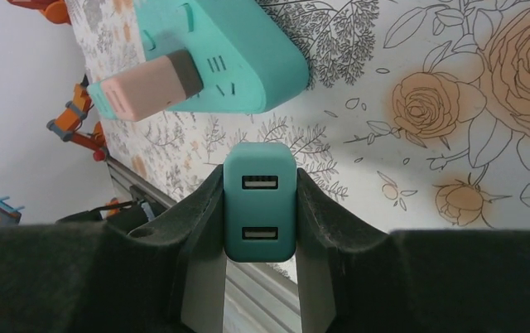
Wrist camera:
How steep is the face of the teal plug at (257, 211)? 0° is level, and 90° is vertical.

54 degrees

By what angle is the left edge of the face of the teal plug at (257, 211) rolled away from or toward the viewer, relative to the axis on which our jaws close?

away from the viewer by 1 degree

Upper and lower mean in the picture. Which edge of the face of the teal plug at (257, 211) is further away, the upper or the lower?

the lower edge

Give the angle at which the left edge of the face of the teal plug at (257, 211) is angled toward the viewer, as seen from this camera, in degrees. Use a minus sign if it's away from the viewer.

-3

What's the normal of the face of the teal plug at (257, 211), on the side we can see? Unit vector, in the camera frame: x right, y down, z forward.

[-0.03, 0.10, -1.00]

